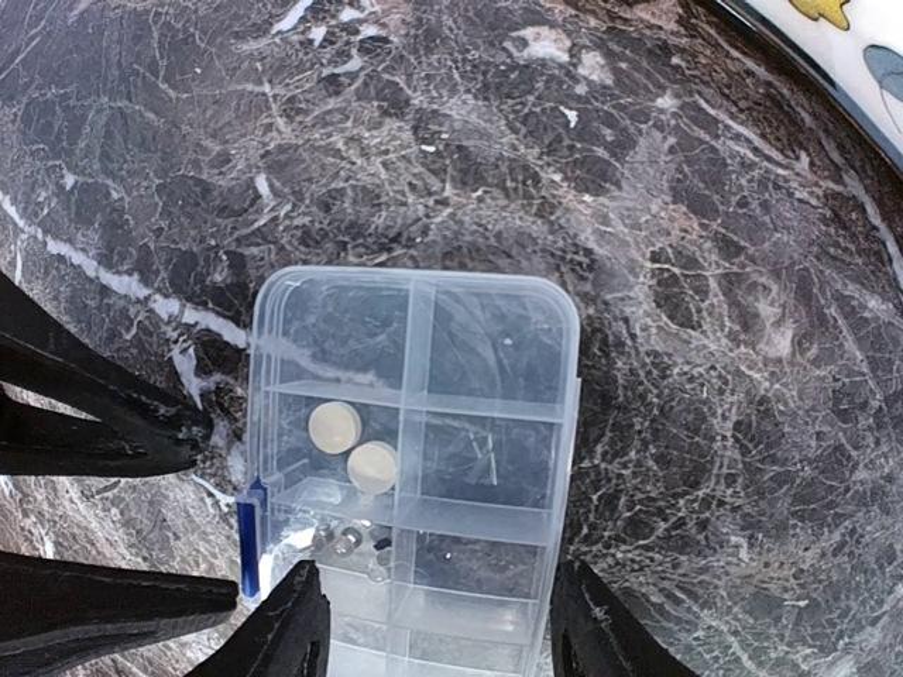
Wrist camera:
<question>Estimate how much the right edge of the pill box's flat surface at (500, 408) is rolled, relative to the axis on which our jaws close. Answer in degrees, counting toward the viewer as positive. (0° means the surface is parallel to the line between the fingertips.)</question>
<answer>12</answer>
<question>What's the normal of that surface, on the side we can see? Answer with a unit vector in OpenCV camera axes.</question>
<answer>(-0.18, 0.04, -0.98)</answer>
